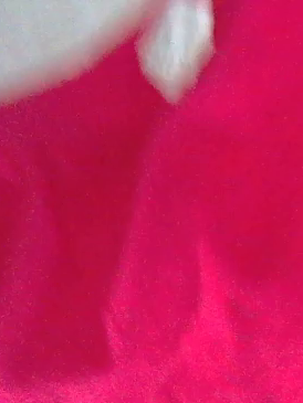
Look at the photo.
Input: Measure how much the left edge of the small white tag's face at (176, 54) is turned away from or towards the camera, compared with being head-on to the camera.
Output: 2° away from the camera
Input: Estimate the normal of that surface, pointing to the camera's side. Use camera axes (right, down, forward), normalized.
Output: x=-0.10, y=0.07, z=-0.99
